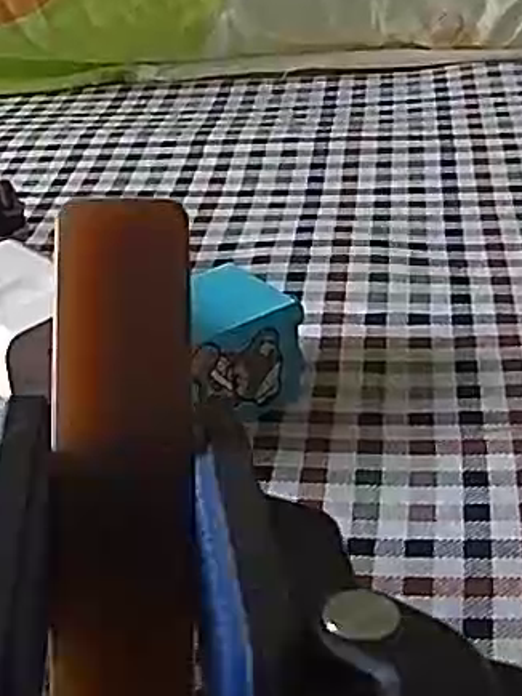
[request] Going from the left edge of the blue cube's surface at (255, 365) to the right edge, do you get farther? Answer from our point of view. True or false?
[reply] True.
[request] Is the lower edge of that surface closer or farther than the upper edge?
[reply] Farther.
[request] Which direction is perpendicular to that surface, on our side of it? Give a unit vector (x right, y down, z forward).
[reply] (0.59, 0.38, -0.71)
